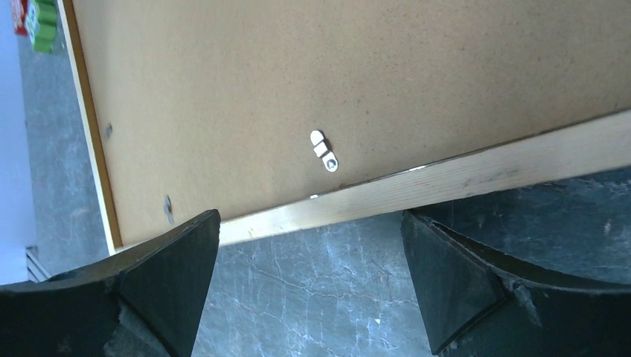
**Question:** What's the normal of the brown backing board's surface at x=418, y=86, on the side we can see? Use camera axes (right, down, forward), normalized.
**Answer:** x=-0.55, y=0.14, z=-0.82

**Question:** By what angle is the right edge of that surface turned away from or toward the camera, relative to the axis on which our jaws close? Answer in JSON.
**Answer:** {"direction": "toward", "degrees": 34}

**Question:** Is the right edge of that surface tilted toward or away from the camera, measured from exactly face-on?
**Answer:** toward

